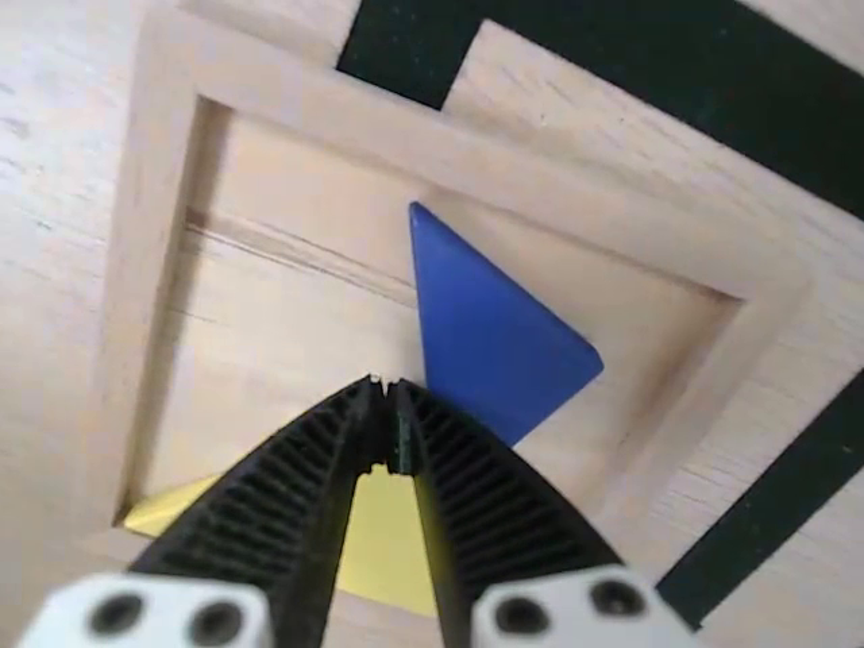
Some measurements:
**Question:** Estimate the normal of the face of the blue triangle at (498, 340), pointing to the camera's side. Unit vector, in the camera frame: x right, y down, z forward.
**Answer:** (-0.03, 0.45, -0.89)

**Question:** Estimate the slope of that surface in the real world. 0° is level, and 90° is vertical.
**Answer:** 1 degree

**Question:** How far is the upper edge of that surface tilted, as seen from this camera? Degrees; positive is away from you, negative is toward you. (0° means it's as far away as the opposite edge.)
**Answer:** -28

